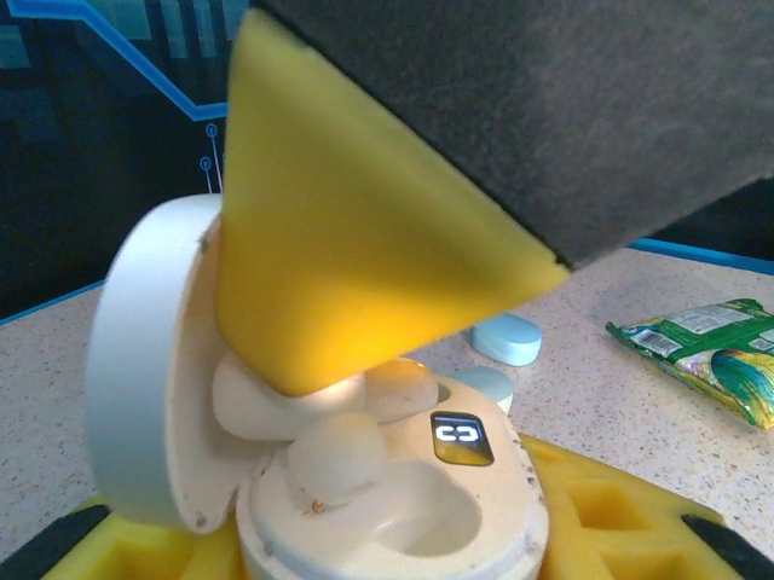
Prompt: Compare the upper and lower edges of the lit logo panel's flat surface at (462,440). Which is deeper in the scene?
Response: Upper.

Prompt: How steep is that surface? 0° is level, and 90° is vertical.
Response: 12 degrees.

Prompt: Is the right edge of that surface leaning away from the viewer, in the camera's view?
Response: Yes.

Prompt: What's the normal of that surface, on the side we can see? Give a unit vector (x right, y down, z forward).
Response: [0.19, -0.91, -0.36]

